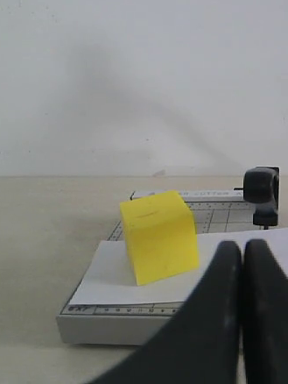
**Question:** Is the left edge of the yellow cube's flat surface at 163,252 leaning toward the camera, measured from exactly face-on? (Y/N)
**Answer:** Y

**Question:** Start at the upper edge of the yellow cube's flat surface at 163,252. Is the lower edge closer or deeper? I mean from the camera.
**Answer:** deeper

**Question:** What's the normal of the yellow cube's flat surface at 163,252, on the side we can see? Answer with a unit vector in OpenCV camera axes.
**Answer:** (0.20, 0.41, -0.89)

